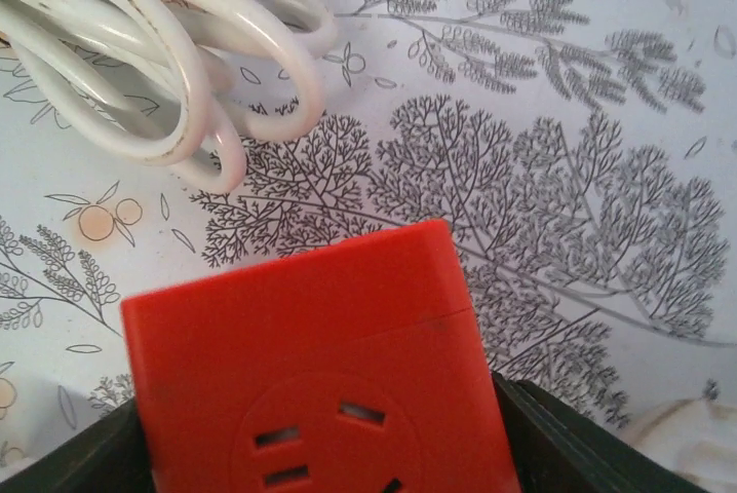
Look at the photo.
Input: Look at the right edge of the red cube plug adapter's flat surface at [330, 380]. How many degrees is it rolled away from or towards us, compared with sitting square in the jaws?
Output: 3° away from us
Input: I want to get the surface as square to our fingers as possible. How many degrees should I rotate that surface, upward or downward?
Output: turn it 29° downward
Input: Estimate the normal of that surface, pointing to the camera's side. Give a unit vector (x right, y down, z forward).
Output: x=0.09, y=-0.07, z=-0.99
